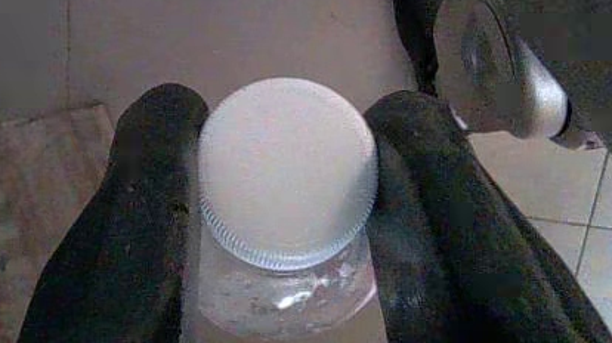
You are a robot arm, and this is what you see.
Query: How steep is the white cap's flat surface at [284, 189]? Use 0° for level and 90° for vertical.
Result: 17 deg.
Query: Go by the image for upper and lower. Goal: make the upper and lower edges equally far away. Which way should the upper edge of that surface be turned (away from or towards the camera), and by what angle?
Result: Turn it away from the camera by 5 deg.
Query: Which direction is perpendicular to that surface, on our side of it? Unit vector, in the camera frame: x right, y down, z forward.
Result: x=0.02, y=0.06, z=-1.00
